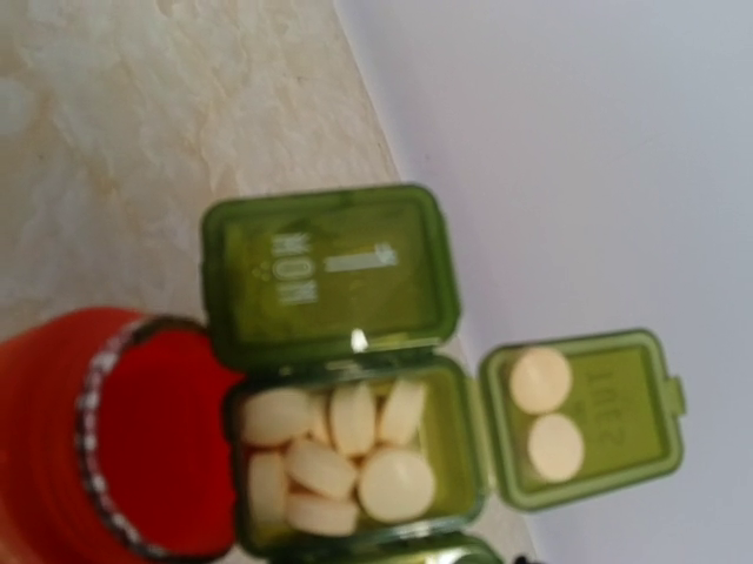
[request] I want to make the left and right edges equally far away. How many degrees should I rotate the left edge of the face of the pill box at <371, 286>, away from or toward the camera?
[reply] turn it away from the camera by 7°
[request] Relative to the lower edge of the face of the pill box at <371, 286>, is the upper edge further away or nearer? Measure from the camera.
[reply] further away
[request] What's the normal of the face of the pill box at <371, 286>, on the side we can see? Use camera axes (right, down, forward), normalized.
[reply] x=0.13, y=-0.20, z=-0.97
